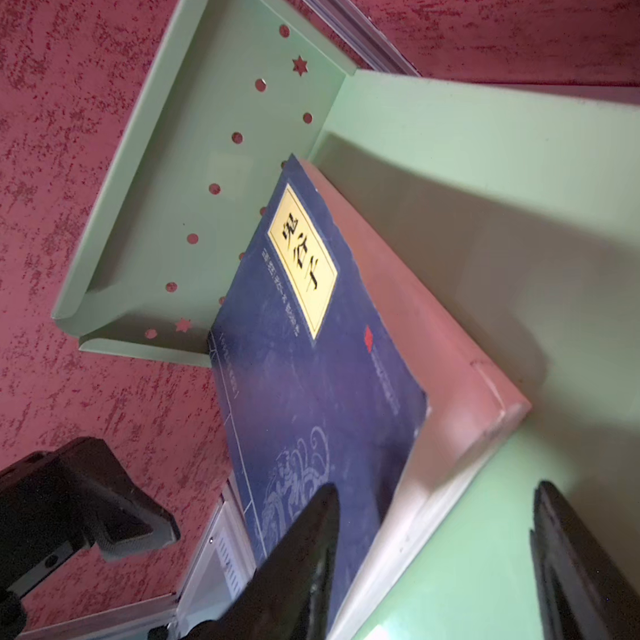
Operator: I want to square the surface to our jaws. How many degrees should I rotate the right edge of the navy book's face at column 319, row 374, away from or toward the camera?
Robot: Turn it away from the camera by 45 degrees.
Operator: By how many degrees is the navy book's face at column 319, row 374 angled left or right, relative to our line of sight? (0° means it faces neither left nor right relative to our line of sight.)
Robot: Left by 61 degrees.
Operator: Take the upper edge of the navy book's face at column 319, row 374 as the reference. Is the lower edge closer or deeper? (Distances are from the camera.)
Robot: Closer.
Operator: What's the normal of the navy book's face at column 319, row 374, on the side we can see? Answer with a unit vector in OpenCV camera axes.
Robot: [-0.87, -0.17, -0.46]
